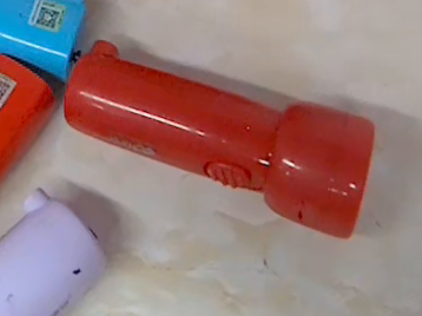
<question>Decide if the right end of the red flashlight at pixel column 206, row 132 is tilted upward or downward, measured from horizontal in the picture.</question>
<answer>downward</answer>
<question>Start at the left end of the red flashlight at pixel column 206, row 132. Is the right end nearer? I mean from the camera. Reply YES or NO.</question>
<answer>YES</answer>
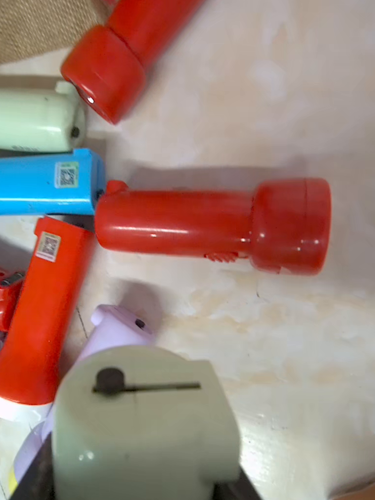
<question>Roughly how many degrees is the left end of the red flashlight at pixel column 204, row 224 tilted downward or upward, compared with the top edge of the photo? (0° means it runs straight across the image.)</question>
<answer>2 deg upward</answer>
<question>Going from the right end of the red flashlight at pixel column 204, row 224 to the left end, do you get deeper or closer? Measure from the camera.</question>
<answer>deeper</answer>
